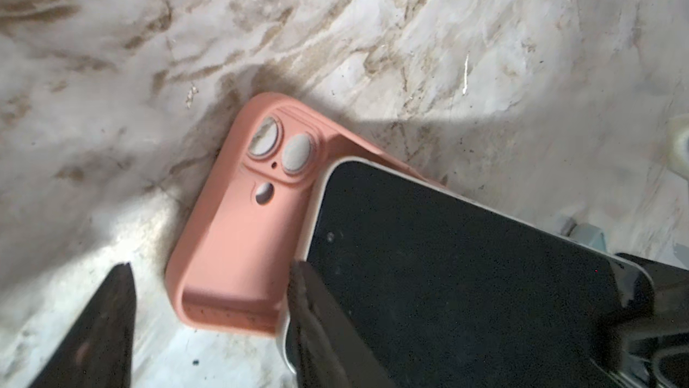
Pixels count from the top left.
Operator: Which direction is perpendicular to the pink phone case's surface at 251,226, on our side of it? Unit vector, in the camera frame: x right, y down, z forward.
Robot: (0.64, 0.33, -0.69)
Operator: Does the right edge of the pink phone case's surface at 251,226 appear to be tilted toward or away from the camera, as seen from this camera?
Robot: Away
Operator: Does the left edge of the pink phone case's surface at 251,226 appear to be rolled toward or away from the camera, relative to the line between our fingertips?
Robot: Toward
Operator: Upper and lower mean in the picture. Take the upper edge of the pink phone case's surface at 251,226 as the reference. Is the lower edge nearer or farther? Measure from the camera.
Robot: Farther
